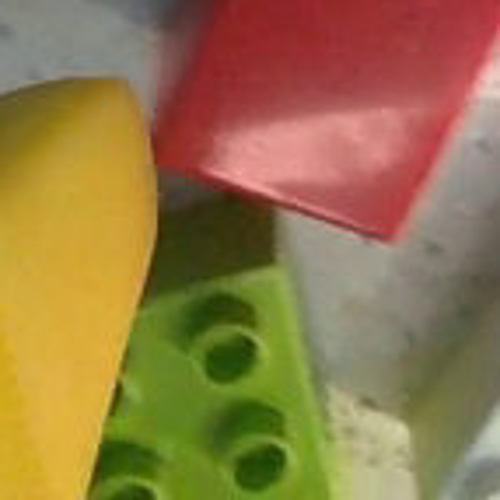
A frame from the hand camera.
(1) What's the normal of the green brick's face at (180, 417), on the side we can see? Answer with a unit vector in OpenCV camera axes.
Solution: (0.01, 0.52, -0.85)
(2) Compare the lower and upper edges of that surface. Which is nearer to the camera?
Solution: upper
